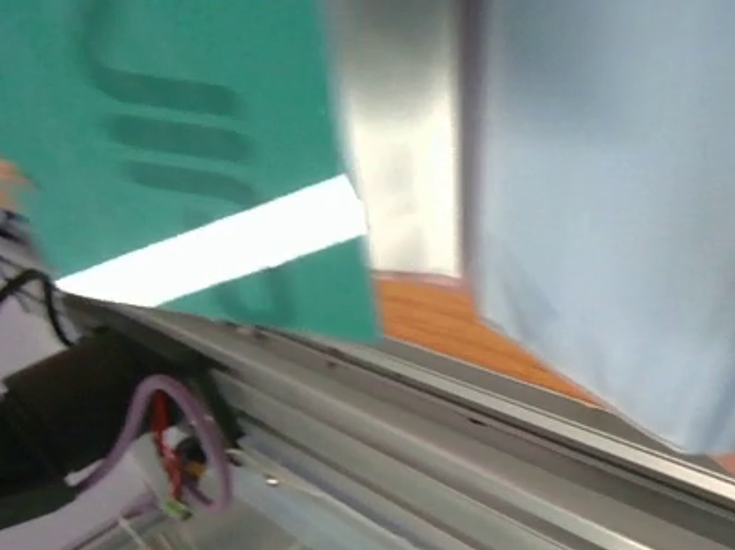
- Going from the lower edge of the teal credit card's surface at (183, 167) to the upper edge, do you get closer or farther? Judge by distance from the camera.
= Closer.
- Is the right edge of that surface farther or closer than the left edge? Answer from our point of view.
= Closer.
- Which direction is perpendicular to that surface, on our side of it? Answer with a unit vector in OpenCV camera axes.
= [-0.36, 0.51, -0.78]
